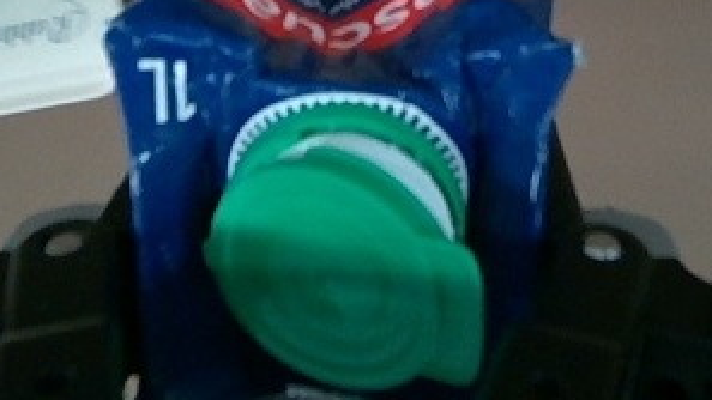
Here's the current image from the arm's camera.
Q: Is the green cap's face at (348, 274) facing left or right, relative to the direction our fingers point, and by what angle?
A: left by 9 deg
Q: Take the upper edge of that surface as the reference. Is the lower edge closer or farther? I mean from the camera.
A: farther
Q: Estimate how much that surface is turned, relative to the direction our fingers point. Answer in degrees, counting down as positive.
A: 5
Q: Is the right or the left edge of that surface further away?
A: left
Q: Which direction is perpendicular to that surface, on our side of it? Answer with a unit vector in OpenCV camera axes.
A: x=-0.21, y=0.54, z=-0.81
